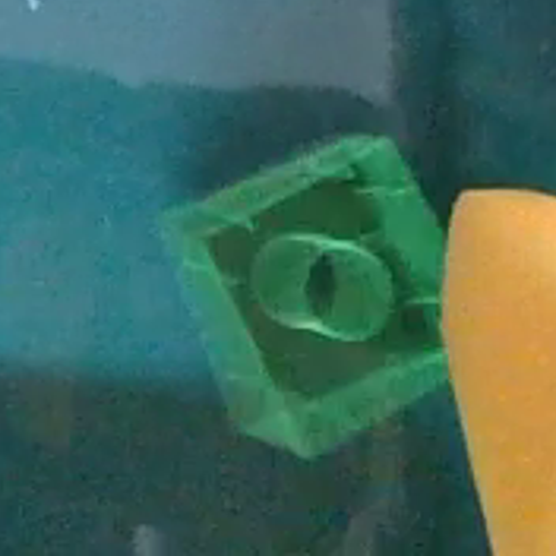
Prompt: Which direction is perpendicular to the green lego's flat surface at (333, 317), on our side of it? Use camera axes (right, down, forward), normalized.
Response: x=0.07, y=-0.27, z=-0.96

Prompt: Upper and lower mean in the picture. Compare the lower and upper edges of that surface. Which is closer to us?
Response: Lower.

